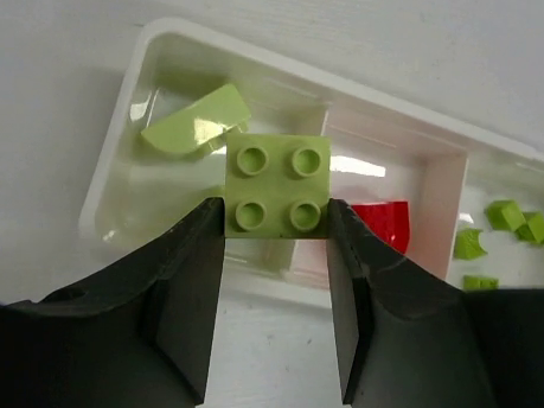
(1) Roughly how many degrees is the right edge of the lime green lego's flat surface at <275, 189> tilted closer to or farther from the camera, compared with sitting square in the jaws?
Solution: Farther from the camera by 4°.
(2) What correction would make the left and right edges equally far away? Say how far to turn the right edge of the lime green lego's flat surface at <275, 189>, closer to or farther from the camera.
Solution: 0°.
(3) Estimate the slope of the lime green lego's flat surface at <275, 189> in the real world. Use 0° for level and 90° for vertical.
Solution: 16°.
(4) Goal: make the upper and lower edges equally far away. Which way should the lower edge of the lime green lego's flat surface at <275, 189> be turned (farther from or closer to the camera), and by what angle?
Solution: 0°.
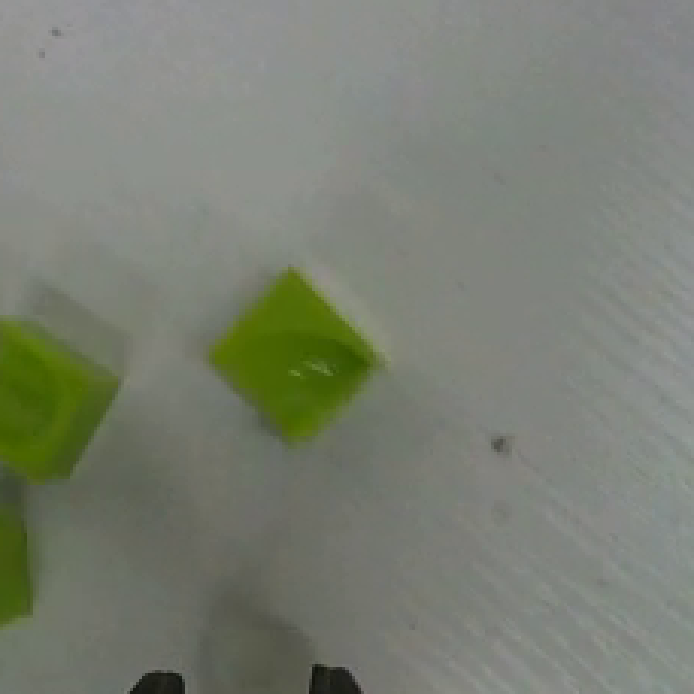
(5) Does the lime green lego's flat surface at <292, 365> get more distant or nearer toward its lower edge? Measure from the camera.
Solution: More distant.
